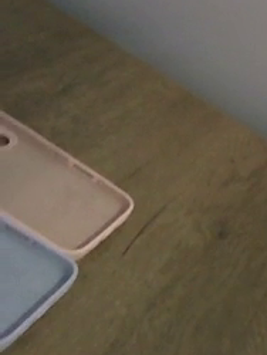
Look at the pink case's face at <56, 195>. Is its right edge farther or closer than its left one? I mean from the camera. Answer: farther
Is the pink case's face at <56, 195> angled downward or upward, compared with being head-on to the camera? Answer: up
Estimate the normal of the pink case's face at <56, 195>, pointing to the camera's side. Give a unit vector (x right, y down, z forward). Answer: x=0.32, y=-0.66, z=-0.68
